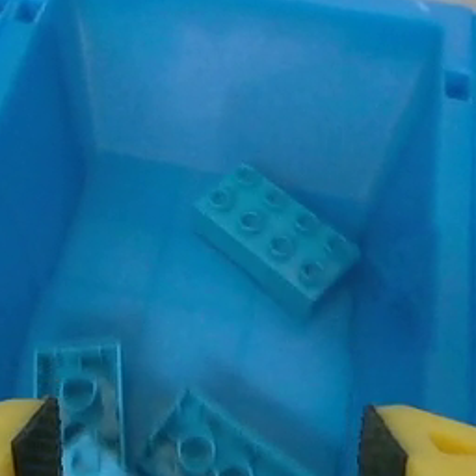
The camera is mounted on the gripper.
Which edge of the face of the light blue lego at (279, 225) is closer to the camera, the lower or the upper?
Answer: The lower edge.
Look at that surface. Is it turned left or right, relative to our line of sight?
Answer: Right.
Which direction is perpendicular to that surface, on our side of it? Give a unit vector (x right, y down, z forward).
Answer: (0.10, -0.48, -0.87)
